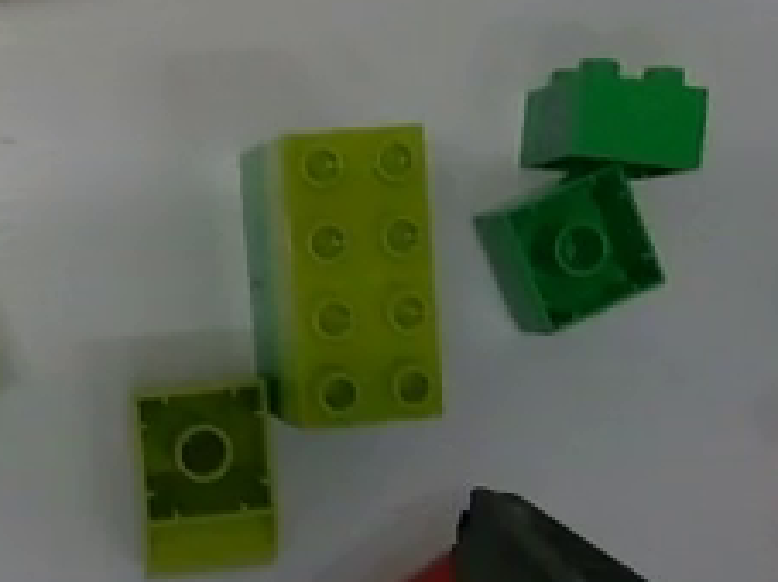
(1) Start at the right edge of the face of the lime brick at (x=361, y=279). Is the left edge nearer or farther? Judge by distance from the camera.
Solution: Nearer
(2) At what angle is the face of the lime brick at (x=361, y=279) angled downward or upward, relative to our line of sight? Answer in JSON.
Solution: {"direction": "none", "degrees": 0}
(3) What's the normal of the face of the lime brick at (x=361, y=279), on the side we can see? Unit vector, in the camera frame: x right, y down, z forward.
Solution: [0.28, 0.00, -0.96]
